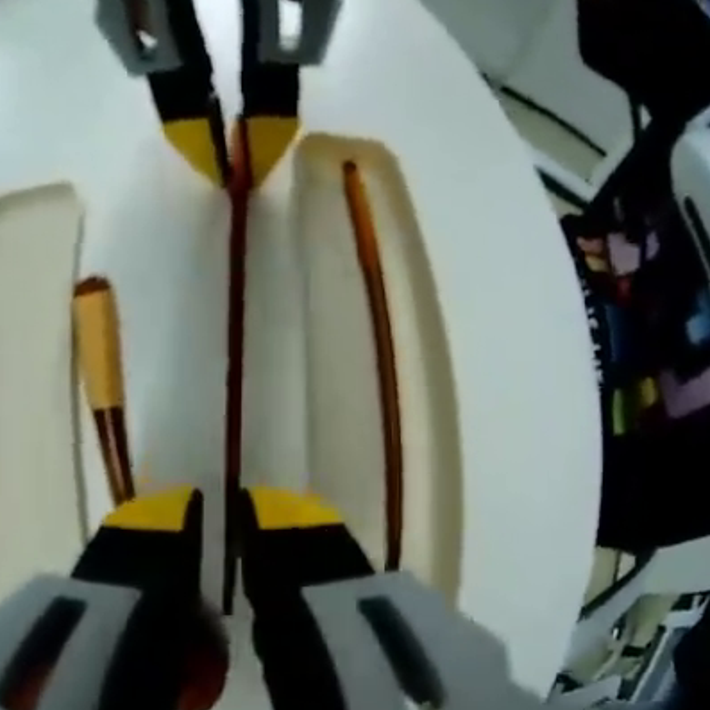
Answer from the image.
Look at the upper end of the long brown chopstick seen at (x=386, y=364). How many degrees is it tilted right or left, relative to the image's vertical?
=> Left by 6 degrees.
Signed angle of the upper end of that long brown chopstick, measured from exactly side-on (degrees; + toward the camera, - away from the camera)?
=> -17
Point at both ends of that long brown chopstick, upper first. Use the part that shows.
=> (x=346, y=161) and (x=392, y=569)
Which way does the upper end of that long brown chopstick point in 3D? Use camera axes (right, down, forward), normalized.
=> (-0.10, -0.96, 0.25)
